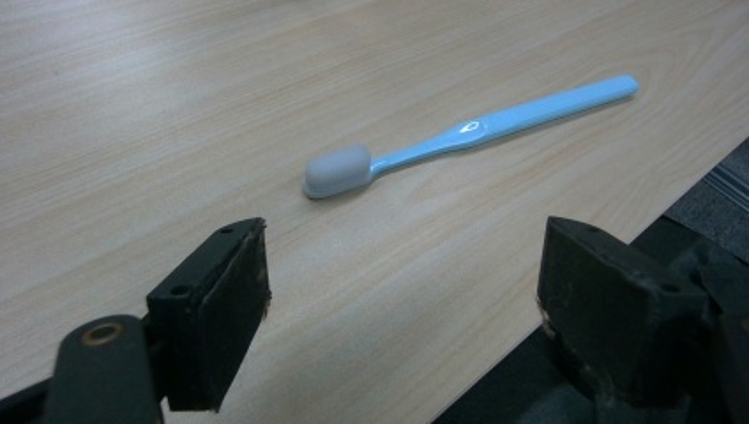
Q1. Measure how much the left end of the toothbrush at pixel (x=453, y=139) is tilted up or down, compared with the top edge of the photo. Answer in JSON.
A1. {"direction": "down", "degrees": 17}

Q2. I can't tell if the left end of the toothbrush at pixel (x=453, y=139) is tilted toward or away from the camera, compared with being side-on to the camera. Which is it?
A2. toward

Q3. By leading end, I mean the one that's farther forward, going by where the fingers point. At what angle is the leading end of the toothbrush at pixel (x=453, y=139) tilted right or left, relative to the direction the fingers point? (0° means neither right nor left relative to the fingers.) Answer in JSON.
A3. {"direction": "right", "degrees": 66}

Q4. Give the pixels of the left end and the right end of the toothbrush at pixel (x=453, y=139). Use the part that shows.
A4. (x=302, y=185) and (x=636, y=82)

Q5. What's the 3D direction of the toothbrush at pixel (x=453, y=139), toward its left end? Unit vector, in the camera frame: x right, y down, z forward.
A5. [-0.90, 0.32, -0.31]

